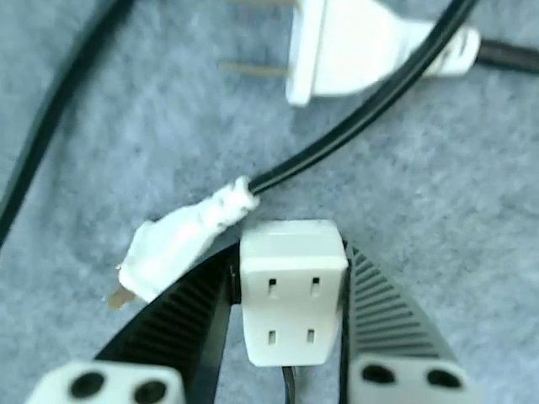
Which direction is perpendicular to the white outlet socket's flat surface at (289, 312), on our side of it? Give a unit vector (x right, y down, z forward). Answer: x=0.02, y=0.53, z=-0.85
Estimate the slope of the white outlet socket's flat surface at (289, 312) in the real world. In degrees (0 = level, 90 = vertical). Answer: 1 degree
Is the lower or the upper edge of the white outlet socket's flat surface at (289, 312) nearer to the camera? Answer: upper
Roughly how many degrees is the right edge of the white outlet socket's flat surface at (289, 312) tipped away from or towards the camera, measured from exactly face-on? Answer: away by 5 degrees
